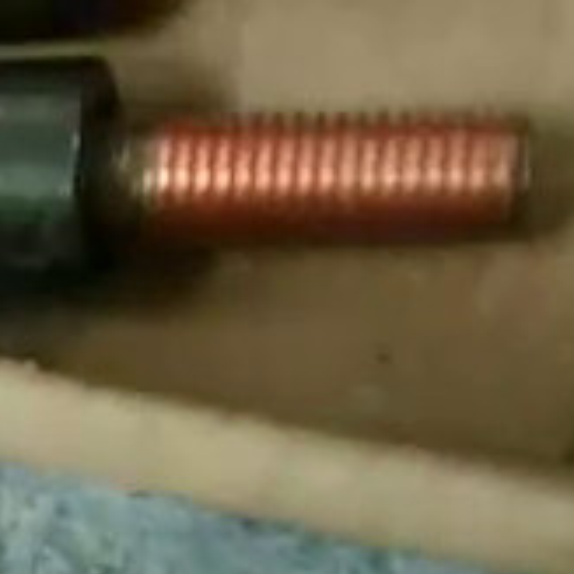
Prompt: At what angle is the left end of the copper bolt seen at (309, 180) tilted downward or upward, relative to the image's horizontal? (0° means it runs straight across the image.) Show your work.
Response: Ends: left (103, 189); right (529, 171)
Result: 2° downward

